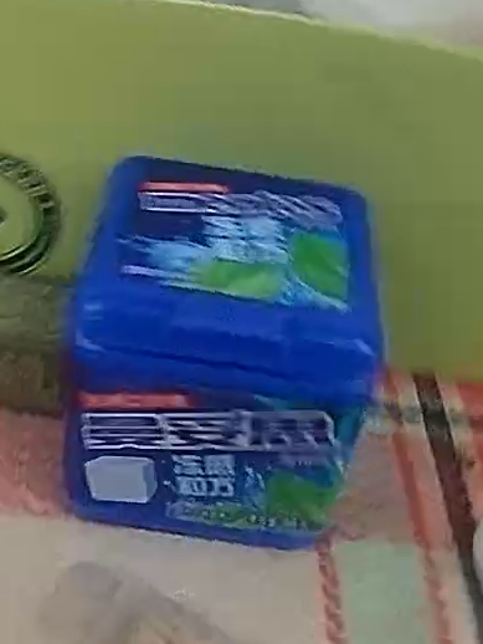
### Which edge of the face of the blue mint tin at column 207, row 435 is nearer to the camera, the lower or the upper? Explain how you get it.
Normal (right, down, forward): (-0.05, 0.61, -0.79)
Result: the upper edge

